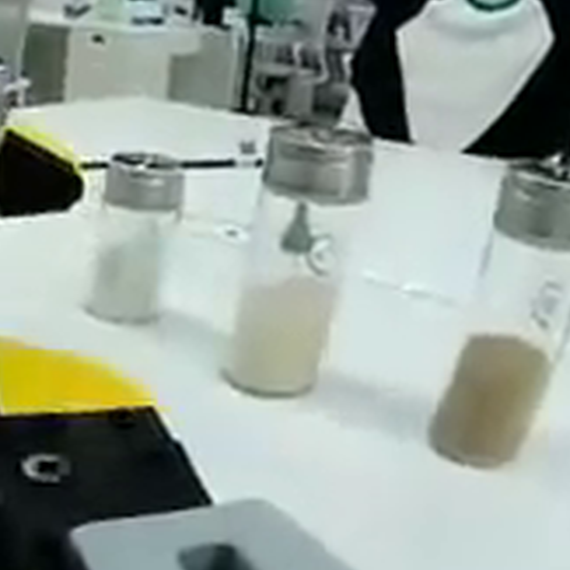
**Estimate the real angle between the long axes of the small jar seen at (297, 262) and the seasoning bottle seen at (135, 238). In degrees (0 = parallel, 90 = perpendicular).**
3°

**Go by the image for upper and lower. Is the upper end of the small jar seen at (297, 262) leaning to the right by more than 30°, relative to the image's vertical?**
No

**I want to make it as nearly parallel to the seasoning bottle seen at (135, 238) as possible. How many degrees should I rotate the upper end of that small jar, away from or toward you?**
Turn it 3° away from me

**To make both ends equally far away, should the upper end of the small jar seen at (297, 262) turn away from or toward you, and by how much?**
Turn it 20° away from me

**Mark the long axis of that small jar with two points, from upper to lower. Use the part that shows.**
(322, 127) and (259, 394)

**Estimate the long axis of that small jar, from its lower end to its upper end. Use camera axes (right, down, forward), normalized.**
[0.19, -0.92, -0.35]

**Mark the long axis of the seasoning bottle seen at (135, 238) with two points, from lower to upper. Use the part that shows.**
(120, 321) and (148, 154)

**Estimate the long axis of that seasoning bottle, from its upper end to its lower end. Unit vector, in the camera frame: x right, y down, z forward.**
[-0.18, 0.94, 0.30]

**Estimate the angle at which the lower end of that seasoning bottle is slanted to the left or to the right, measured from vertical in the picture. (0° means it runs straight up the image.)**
10° left

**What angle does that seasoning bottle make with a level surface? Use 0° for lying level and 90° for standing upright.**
87°

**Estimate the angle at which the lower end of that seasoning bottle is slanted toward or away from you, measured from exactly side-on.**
16° away

